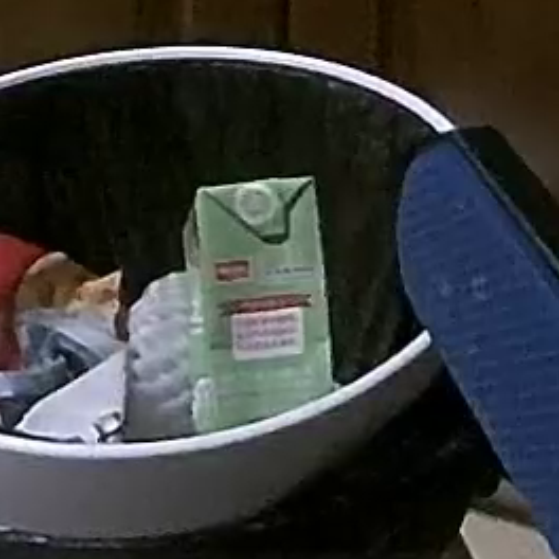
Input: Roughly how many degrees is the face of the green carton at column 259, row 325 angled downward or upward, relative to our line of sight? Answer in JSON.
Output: {"direction": "up", "degrees": 8}
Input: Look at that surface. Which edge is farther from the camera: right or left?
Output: Right
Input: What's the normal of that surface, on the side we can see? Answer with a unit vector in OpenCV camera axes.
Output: (0.22, -0.18, -0.96)
